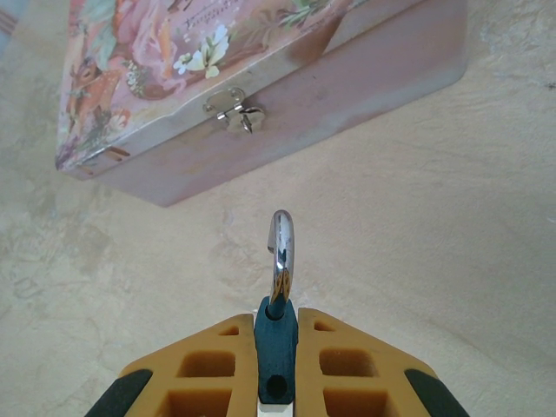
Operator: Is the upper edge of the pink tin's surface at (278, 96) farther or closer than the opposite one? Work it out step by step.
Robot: Normal (right, down, forward): x=0.19, y=0.91, z=-0.37
Result: Closer
